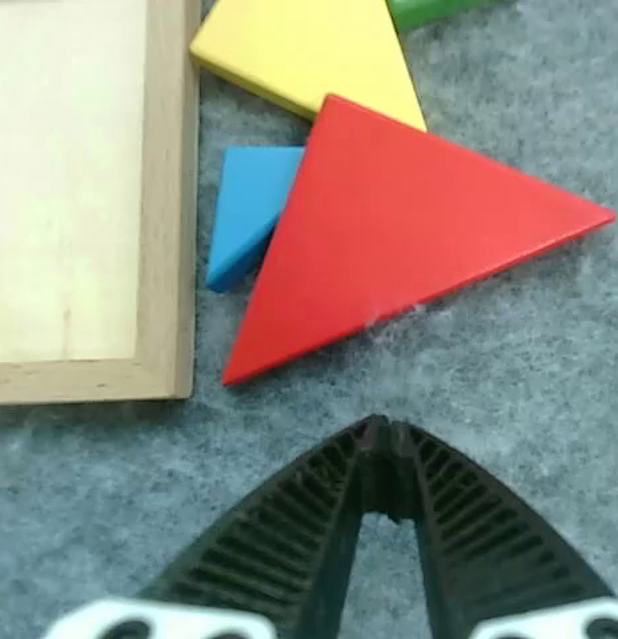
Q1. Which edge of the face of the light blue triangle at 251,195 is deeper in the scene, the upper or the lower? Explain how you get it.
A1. Normal (right, down, forward): x=-0.31, y=-0.18, z=-0.93
Result: upper

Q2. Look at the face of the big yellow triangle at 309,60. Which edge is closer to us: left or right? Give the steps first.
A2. Normal (right, down, forward): x=-0.25, y=-0.15, z=-0.96
Result: right

